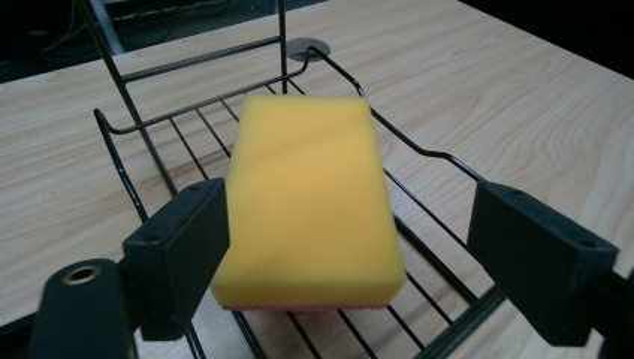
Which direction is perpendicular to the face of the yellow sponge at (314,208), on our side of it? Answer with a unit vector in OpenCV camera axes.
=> [0.03, -0.64, -0.77]
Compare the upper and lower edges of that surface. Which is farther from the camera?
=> Upper
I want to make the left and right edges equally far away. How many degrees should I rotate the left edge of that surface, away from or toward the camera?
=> Turn it away from the camera by 2°
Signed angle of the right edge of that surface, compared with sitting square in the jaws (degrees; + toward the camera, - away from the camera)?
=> -2
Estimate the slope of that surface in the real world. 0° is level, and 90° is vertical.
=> 1°
